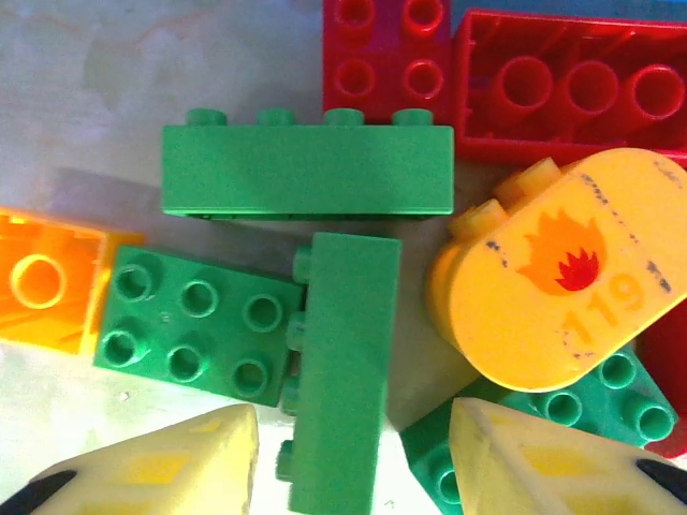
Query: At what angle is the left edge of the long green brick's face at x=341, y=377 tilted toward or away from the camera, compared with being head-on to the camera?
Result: 2° away
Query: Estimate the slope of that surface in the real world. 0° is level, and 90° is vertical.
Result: 2°
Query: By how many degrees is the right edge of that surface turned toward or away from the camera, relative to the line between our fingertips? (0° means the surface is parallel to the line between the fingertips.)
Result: 1° toward
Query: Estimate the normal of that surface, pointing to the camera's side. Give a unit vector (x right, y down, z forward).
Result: x=-0.04, y=0.02, z=-1.00
